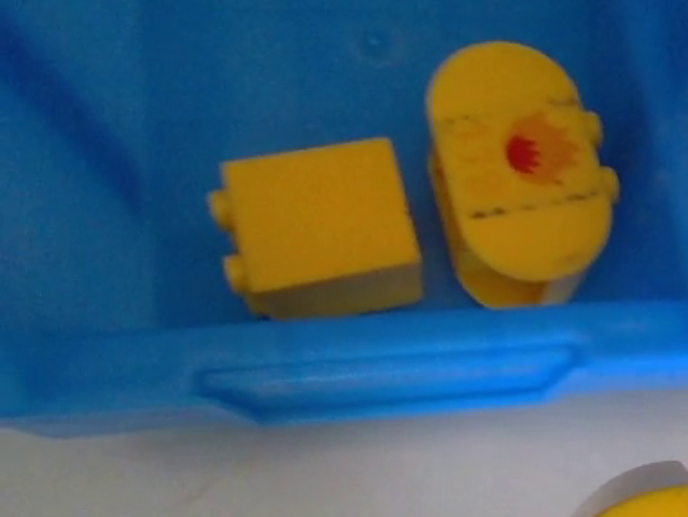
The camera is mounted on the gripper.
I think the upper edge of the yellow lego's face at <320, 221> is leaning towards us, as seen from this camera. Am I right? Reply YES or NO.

NO

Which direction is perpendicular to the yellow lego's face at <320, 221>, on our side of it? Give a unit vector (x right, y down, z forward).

[-0.12, -0.36, -0.93]

